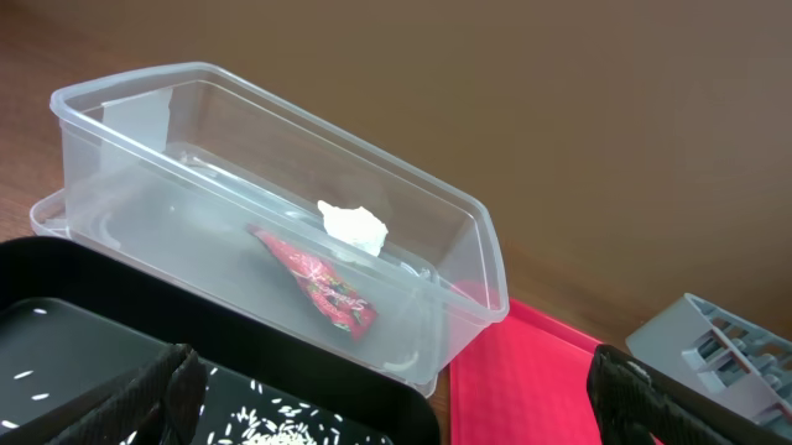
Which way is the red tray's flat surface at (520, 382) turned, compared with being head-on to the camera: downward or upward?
upward
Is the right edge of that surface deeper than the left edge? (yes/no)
yes
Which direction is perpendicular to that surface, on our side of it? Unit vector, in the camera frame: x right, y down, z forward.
x=0.43, y=-0.78, z=-0.45
